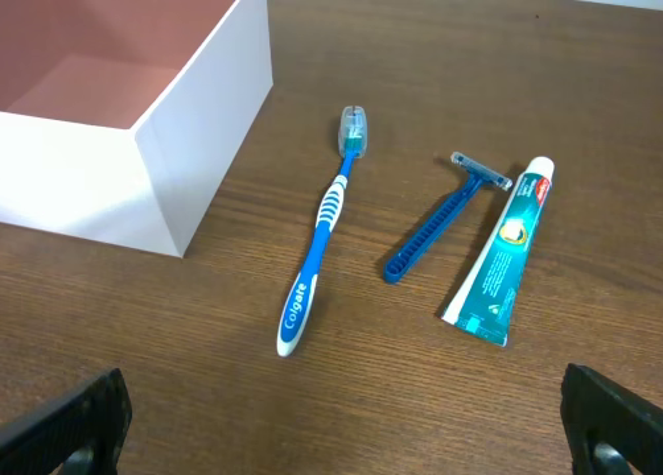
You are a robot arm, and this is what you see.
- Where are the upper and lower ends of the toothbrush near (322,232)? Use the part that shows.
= (364,108) and (281,356)
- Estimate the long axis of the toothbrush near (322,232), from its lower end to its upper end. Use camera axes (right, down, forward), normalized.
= (0.24, -0.76, 0.60)
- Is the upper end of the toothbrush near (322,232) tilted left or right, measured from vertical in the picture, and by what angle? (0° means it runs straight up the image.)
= Right by 19°
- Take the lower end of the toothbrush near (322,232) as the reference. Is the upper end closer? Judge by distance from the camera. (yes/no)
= No
